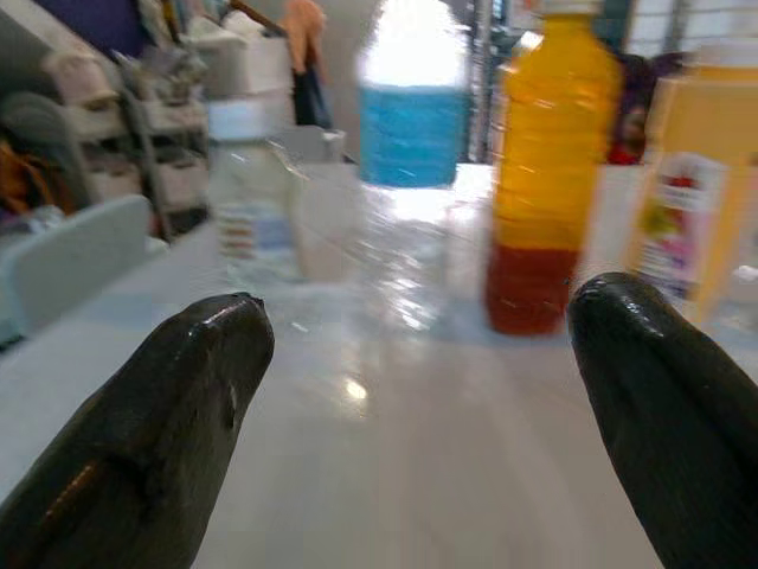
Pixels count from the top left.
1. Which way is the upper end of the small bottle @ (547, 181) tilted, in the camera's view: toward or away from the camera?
toward
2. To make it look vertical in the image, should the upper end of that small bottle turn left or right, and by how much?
turn it 10 degrees left
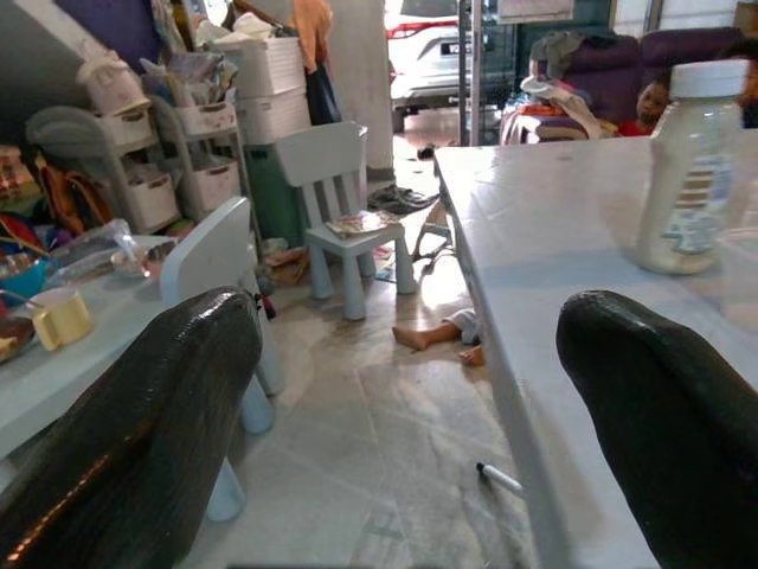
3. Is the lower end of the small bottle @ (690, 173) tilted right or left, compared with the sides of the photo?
left
